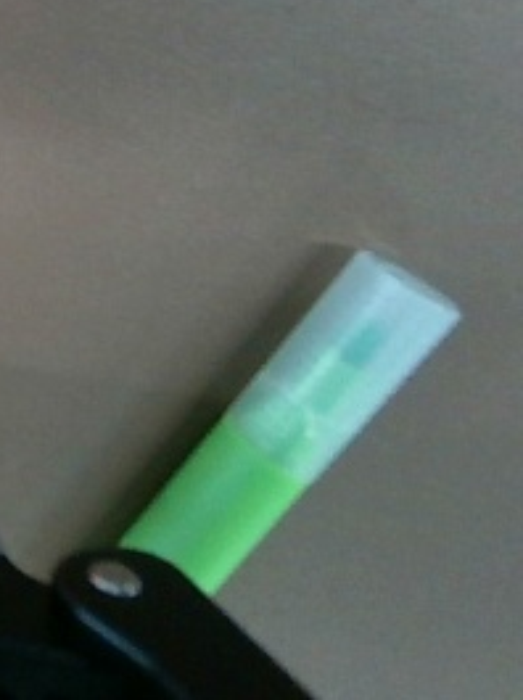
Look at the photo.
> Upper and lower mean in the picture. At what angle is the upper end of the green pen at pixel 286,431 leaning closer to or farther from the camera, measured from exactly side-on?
Closer to the camera by 14 degrees.
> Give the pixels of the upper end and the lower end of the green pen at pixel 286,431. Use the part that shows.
420,280 and 157,577
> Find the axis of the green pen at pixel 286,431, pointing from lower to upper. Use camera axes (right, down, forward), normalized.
[0.61, -0.77, -0.20]
